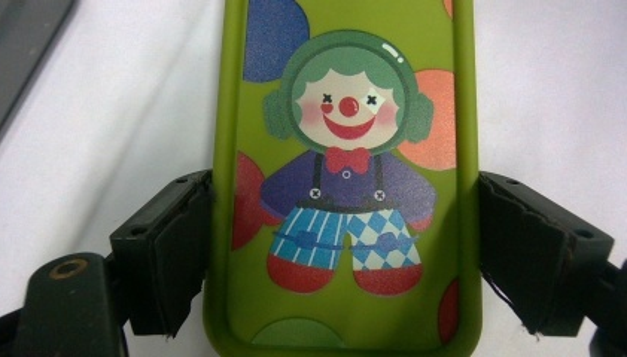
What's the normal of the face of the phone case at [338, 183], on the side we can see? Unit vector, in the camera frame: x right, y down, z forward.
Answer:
x=-0.01, y=-0.11, z=-0.99
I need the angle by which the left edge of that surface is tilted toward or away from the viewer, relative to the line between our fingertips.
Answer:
1 degree away from the viewer
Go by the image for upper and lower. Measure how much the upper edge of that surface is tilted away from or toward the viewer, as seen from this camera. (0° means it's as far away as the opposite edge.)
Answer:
5 degrees away from the viewer
